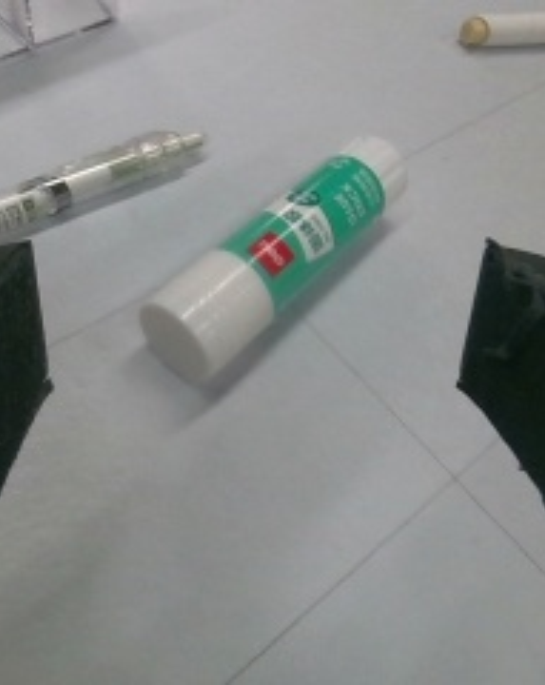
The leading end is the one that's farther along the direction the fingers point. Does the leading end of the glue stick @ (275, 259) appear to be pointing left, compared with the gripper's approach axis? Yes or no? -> no
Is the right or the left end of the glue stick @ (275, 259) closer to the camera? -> left
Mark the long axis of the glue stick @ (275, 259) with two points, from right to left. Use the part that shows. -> (396, 150) and (161, 360)
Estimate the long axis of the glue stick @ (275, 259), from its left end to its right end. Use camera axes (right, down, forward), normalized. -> (0.62, -0.61, 0.50)
